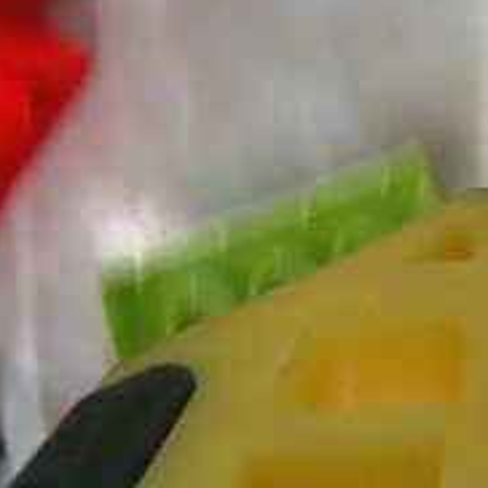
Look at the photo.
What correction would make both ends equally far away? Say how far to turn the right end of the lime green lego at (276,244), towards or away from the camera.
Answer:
Turn it 13 degrees away from the camera.
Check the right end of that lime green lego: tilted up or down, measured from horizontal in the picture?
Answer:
Up.
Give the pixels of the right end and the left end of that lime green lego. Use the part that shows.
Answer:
(432,177) and (102,319)
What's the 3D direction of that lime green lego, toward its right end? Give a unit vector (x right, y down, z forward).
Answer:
(0.90, -0.35, -0.25)
